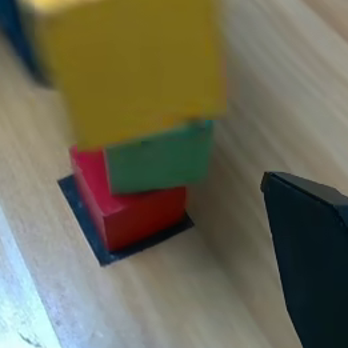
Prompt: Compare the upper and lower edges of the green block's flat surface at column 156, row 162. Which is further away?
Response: Lower

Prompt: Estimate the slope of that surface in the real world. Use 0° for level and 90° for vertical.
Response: 86 degrees

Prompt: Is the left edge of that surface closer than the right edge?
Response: Yes

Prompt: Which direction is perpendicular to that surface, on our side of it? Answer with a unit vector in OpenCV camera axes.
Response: (0.20, 0.81, -0.55)

